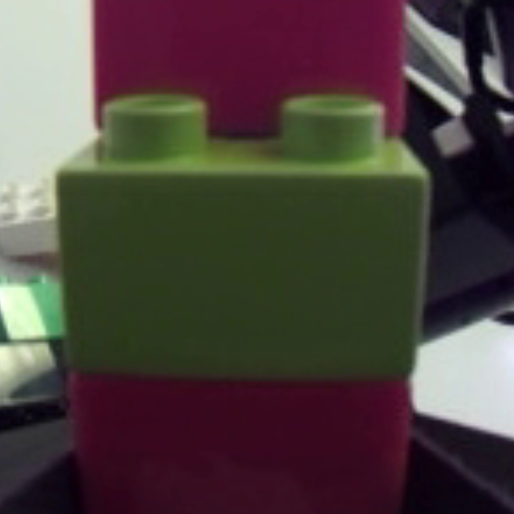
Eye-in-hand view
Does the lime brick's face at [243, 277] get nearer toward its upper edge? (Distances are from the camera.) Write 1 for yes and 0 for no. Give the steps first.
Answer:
Normal (right, down, forward): [-0.04, 0.31, -0.95]
Result: 1
